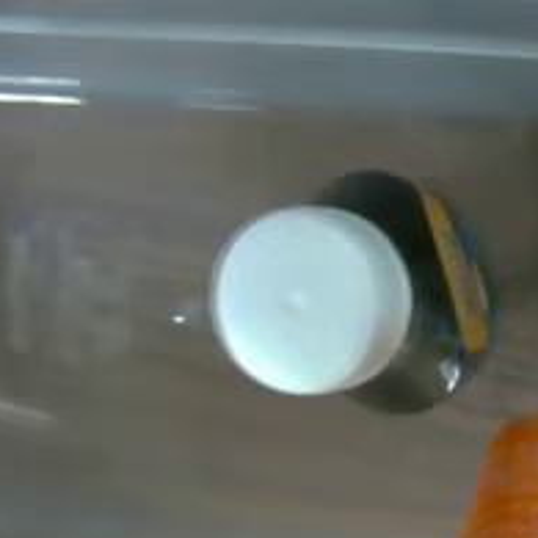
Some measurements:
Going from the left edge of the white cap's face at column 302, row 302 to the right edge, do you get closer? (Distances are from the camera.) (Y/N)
Y
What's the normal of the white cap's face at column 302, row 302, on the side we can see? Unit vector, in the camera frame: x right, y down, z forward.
x=-0.31, y=-0.01, z=-0.95
